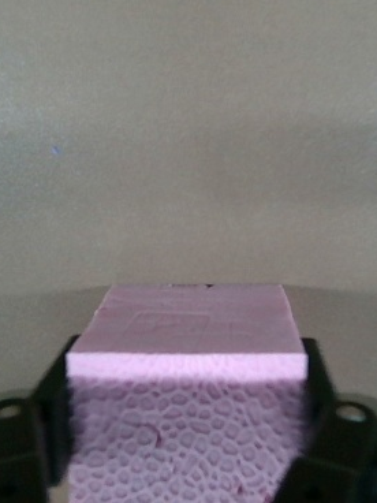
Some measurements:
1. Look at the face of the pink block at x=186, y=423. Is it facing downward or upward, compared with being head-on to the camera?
down
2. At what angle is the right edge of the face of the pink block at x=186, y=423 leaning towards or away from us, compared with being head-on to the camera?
3 degrees towards
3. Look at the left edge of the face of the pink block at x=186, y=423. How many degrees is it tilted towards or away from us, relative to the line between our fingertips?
1 degree towards
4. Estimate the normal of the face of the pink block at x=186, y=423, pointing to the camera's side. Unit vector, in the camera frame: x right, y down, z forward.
(-0.05, 0.12, -0.99)
